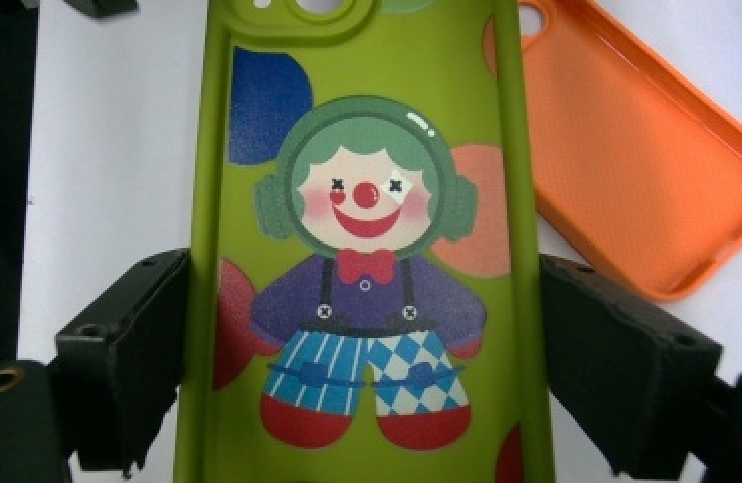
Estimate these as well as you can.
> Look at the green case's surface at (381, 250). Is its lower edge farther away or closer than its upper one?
closer
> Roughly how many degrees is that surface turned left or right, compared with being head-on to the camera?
right by 8 degrees
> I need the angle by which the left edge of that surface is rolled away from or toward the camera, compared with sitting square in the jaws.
away by 1 degree
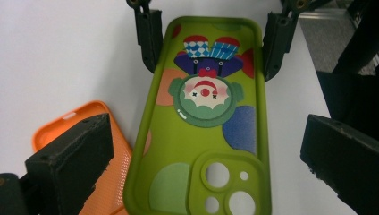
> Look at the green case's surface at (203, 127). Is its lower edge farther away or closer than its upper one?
closer
